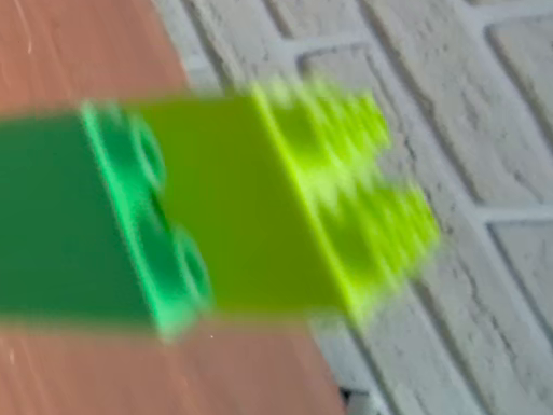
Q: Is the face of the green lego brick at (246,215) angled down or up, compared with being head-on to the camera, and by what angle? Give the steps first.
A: Normal (right, down, forward): x=-0.22, y=0.05, z=-0.98
Result: Down by 3 deg.
